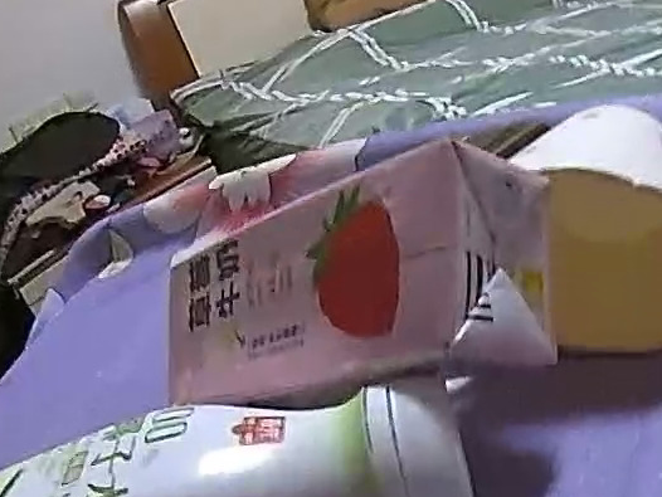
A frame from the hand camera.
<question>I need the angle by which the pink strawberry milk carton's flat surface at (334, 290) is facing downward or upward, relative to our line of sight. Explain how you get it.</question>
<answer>Normal (right, down, forward): x=-0.77, y=-0.14, z=-0.62
Result: upward by 9 degrees</answer>
